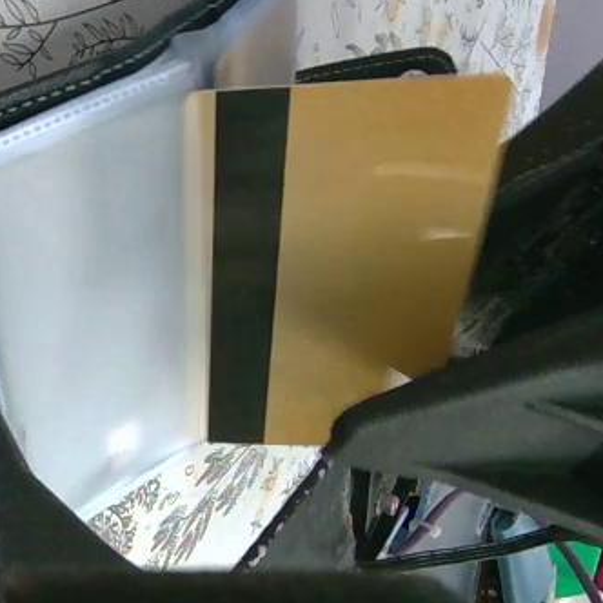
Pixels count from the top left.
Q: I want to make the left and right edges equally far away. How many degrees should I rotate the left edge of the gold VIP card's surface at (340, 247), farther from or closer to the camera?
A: turn it farther from the camera by 5 degrees
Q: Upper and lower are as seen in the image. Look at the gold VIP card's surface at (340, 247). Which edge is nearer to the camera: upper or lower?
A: the upper edge
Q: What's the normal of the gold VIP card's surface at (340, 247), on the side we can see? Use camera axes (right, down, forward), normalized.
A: x=0.04, y=0.48, z=-0.88
